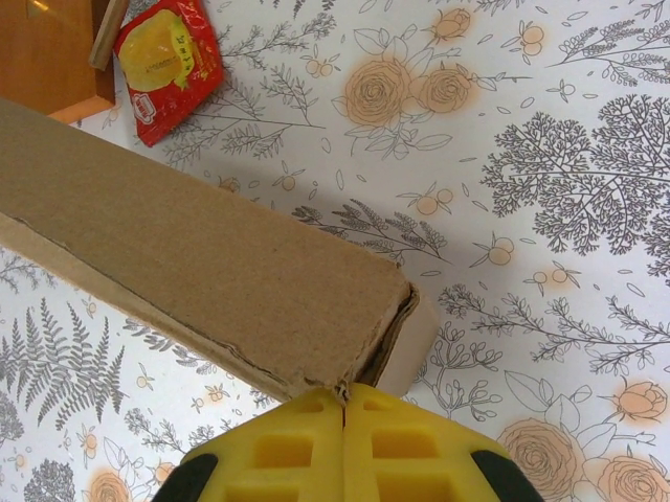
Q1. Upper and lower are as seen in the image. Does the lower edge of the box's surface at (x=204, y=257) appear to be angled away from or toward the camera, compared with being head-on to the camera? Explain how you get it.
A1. Normal (right, down, forward): x=-0.01, y=-0.65, z=-0.76
Result: Toward

